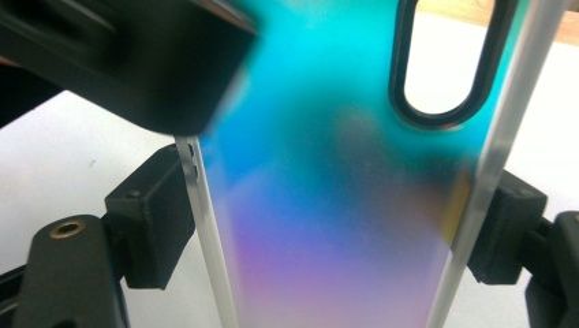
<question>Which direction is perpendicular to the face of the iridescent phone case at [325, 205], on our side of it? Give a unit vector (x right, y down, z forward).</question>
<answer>x=-0.07, y=0.47, z=-0.88</answer>
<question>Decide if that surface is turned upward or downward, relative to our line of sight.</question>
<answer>Down.</answer>
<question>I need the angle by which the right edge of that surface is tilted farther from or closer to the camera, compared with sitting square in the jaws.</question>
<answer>4° closer.</answer>
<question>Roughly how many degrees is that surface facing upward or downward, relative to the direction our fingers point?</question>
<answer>11° down.</answer>
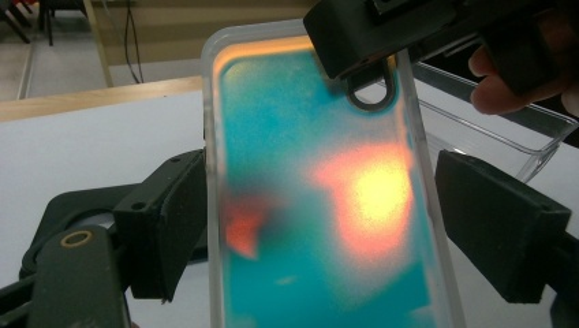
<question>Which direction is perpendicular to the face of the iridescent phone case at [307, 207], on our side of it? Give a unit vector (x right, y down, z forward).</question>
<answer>x=-0.03, y=-0.24, z=-0.97</answer>
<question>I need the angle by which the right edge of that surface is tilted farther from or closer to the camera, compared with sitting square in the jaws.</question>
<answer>2° closer.</answer>
